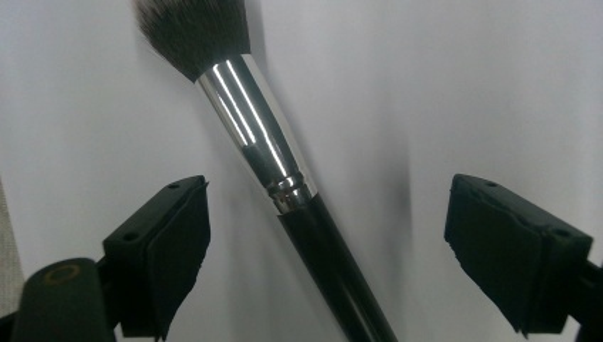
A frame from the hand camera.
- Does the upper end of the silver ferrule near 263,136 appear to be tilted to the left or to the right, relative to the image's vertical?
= left
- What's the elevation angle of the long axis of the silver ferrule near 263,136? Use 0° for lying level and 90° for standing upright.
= 1°
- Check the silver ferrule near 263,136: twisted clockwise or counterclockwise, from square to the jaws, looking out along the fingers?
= CCW
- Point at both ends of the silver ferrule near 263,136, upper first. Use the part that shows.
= 222,61 and 301,206
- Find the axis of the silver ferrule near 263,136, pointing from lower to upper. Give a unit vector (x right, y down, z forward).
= [-0.47, -0.87, -0.11]
